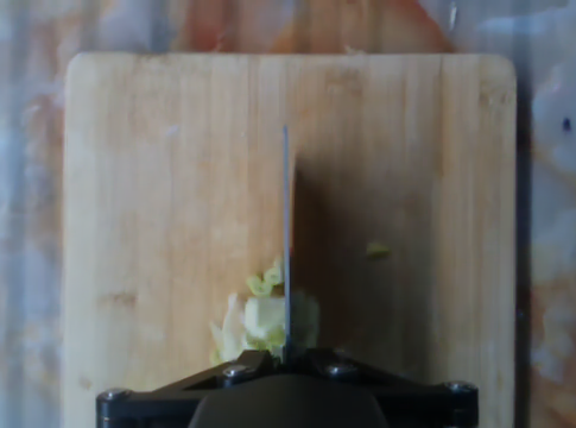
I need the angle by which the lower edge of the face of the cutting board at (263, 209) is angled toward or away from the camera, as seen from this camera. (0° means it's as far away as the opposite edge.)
0 degrees.

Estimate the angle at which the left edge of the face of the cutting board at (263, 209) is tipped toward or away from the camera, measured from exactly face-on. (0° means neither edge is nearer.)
Away from the camera by 5 degrees.

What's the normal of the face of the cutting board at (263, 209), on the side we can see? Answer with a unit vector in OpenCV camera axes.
(-0.05, 0.01, -1.00)

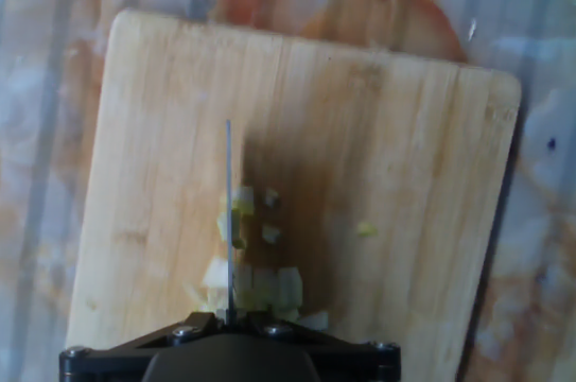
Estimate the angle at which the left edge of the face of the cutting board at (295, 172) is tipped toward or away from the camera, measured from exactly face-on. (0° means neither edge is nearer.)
Toward the camera by 6 degrees.

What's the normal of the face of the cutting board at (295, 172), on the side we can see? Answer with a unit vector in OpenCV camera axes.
(0.09, 0.12, -0.99)

